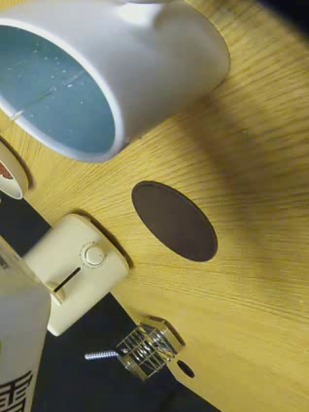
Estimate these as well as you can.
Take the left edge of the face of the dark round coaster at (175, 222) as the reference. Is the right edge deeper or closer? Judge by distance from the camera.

Closer

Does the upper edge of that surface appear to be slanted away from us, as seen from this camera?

Nope

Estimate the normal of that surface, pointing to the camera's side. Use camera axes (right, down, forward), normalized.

[-0.62, 0.60, -0.50]

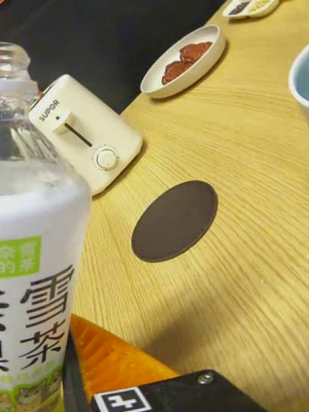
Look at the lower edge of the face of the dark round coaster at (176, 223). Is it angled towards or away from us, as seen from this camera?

Towards

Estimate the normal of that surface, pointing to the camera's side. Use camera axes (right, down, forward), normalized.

[-0.58, -0.59, -0.55]

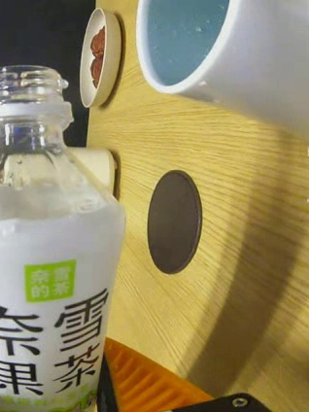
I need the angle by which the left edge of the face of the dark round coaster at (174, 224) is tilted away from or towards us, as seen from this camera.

60 degrees away

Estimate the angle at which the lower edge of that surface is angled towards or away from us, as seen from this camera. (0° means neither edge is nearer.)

5 degrees towards

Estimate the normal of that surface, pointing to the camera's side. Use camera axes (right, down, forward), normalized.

[-0.89, -0.07, -0.45]

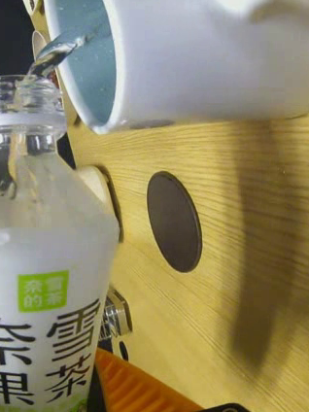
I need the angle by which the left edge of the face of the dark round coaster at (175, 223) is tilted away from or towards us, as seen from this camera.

63 degrees away

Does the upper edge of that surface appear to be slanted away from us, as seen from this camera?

Nope

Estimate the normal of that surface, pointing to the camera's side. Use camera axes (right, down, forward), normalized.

[-0.89, 0.22, -0.40]

